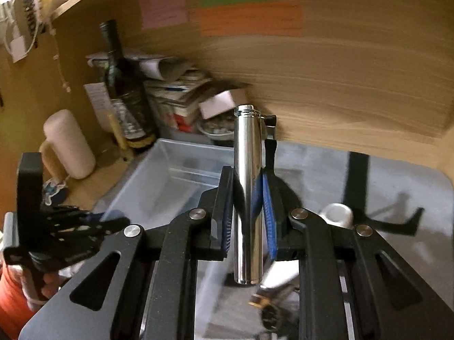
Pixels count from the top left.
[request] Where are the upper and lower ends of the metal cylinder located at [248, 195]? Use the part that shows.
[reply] [247, 105] and [249, 284]
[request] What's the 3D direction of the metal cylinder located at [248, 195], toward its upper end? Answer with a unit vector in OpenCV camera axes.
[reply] [0.02, -0.98, 0.20]
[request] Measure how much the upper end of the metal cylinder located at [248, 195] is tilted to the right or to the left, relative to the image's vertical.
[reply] left by 1 degree
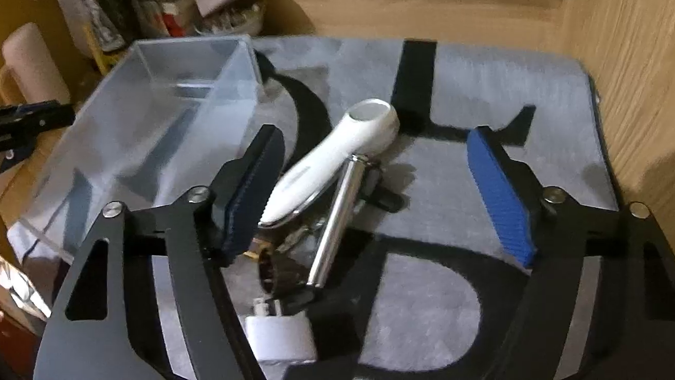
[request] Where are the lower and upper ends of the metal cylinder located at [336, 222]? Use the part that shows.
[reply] [313, 287] and [359, 155]
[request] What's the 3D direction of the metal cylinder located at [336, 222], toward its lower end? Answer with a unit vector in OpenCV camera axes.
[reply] [-0.32, 0.92, -0.24]
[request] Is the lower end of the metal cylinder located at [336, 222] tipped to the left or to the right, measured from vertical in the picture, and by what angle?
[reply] left by 19 degrees
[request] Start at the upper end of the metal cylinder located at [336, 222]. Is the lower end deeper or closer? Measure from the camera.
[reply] closer
